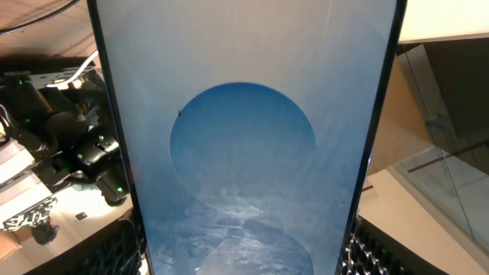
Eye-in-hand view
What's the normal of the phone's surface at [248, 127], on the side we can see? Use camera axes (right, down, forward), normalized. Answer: x=-0.03, y=0.36, z=-0.93
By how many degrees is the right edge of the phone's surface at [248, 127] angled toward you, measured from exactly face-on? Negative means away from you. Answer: 1
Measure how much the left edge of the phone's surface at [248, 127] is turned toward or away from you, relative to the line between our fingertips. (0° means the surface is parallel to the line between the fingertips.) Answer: 1° away
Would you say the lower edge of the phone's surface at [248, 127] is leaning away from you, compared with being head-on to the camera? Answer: yes
